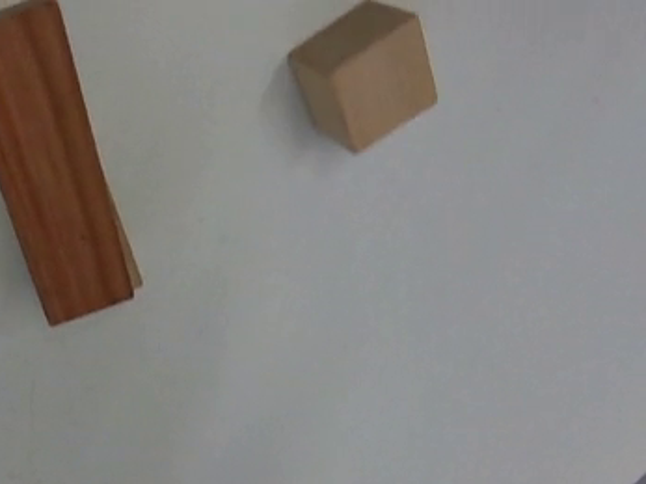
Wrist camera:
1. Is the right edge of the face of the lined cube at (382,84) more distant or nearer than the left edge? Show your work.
Normal (right, down, forward): (0.42, 0.38, -0.83)
Result: more distant
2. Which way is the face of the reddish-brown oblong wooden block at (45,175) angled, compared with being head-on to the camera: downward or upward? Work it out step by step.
Normal (right, down, forward): (0.46, 0.38, -0.80)
Result: downward
